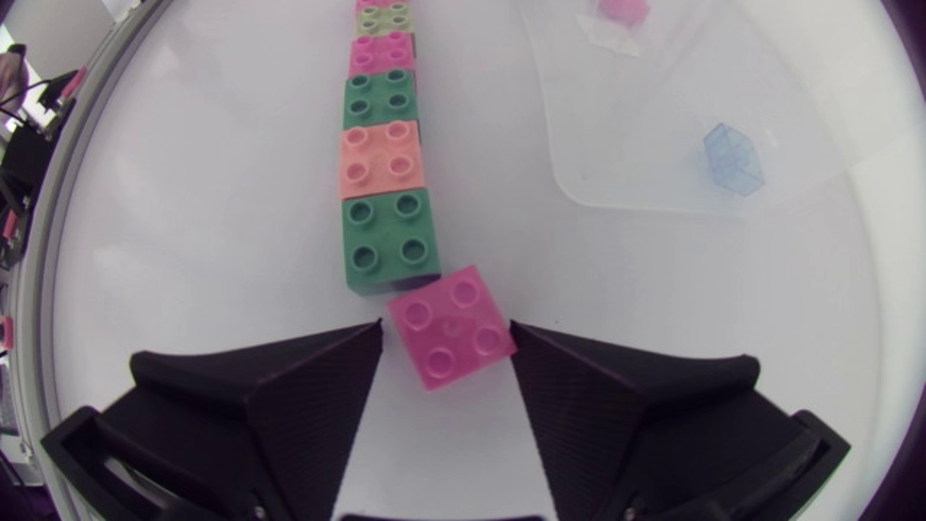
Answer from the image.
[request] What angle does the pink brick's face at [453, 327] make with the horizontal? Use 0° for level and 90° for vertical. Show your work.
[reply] Normal (right, down, forward): [0.04, -0.16, -0.99]
Up: [0.06, -0.27, -0.96]
Result: 6 degrees
